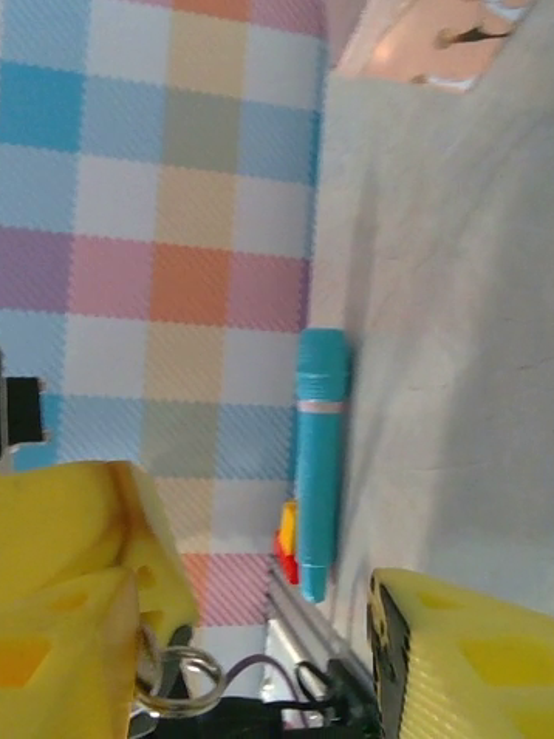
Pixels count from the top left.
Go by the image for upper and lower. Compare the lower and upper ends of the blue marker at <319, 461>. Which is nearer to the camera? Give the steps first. Ends: lower <312, 601>; upper <326, 329>
Axis, upper to lower (right, down, forward): [-0.04, 1.00, 0.08]
Result: upper
